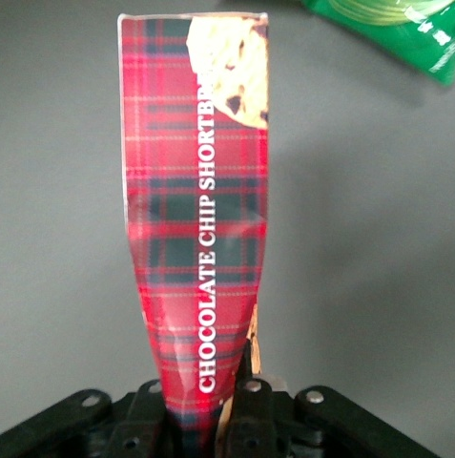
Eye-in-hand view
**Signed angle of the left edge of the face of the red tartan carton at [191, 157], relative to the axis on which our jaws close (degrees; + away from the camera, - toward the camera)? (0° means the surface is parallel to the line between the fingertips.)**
0

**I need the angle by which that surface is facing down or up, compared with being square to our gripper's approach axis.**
7° up.

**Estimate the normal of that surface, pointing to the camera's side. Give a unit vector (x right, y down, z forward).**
x=-0.03, y=0.04, z=-1.00

